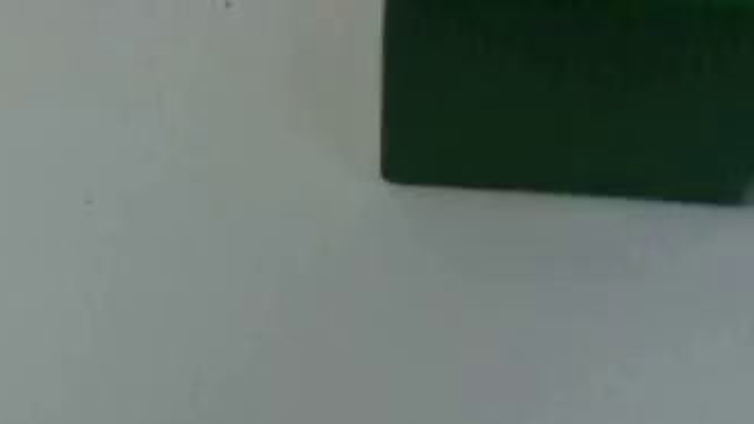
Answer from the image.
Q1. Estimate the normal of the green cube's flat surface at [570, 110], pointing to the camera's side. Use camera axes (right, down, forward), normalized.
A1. x=-0.14, y=0.85, z=-0.50

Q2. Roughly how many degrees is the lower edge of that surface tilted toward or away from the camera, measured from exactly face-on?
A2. 55° away

